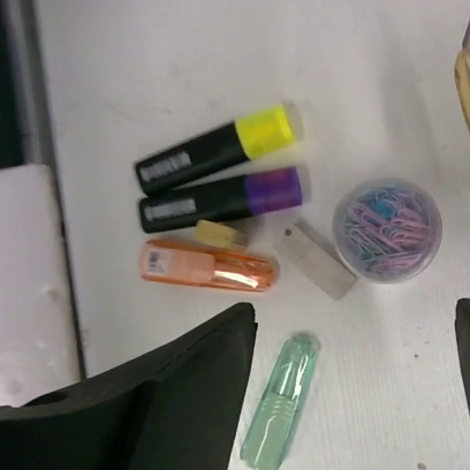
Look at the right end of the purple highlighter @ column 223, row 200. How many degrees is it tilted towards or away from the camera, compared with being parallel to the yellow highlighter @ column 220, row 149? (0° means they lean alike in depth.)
3° towards

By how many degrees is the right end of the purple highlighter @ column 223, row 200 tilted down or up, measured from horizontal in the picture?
11° up

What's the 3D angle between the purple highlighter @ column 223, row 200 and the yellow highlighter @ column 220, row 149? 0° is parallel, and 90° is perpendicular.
10°

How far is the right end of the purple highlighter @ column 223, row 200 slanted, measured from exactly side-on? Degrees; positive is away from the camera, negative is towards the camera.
-19

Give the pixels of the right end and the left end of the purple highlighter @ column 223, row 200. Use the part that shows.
column 301, row 185 and column 138, row 216

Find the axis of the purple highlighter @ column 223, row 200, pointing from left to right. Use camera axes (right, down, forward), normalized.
[0.93, -0.18, -0.32]

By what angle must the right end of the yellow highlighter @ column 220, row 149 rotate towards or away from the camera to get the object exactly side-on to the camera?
turn it 15° away from the camera

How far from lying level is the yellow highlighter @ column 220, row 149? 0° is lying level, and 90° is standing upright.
2°

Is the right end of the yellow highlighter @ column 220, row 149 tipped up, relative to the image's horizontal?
yes

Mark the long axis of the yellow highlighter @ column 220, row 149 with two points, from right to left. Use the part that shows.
column 298, row 119 and column 137, row 181

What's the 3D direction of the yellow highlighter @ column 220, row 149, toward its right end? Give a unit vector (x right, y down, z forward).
[0.89, -0.35, -0.29]

